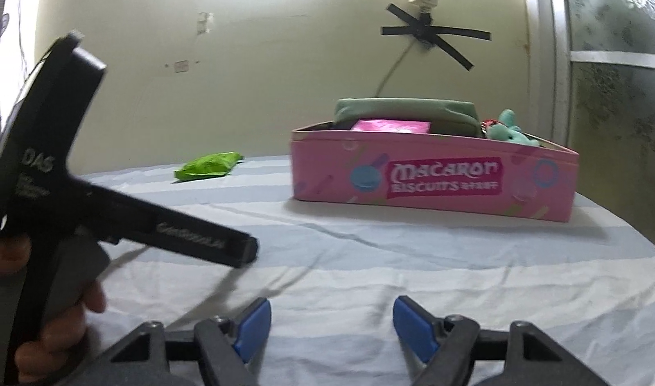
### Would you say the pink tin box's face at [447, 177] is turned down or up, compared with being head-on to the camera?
down

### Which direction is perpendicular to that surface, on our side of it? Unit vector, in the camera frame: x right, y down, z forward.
x=-0.26, y=0.30, z=-0.92

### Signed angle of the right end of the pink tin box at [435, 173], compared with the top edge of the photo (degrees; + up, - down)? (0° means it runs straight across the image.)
-6

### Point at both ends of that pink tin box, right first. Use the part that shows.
[575, 194] and [290, 163]

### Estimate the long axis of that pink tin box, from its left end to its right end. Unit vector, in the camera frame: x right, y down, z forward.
x=0.96, y=0.08, z=-0.25

